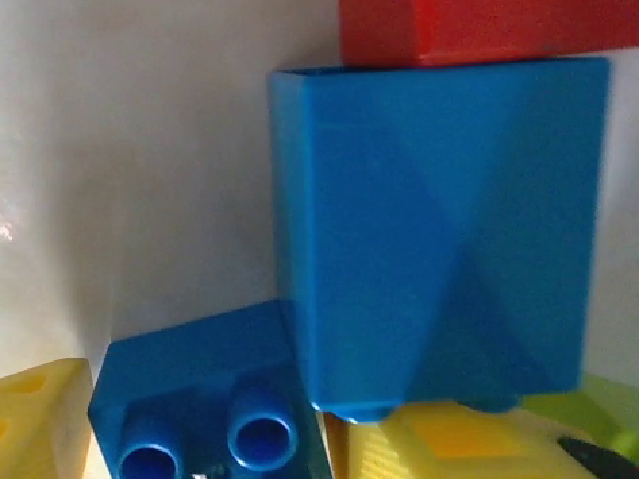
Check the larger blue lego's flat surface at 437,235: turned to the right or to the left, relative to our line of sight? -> Right.
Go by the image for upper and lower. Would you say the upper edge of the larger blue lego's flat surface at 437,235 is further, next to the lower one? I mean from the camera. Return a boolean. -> False
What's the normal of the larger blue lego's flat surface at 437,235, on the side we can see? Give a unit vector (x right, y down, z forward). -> (0.18, 0.30, -0.94)
